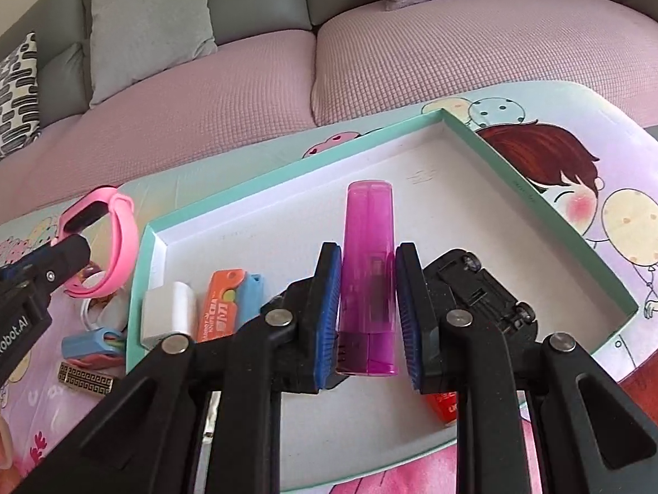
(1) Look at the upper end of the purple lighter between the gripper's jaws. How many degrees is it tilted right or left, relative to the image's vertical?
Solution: 1 deg right
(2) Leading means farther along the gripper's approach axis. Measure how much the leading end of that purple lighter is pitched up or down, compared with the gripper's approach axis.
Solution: 37 deg up
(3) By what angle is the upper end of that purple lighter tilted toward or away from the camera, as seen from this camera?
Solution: 20 deg away
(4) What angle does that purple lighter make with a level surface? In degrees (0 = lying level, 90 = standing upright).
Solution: 12 deg
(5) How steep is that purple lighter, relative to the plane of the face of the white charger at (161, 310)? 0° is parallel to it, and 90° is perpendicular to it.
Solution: 11 deg
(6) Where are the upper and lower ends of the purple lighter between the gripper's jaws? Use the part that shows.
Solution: (369, 180) and (365, 375)
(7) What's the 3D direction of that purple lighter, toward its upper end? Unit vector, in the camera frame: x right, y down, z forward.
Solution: [0.07, -0.91, 0.40]
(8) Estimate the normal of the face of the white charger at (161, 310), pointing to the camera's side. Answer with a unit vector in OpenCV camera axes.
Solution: [-0.24, -0.58, -0.78]
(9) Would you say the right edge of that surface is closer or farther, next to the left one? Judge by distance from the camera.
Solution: Closer
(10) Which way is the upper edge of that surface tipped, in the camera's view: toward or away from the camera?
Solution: Away
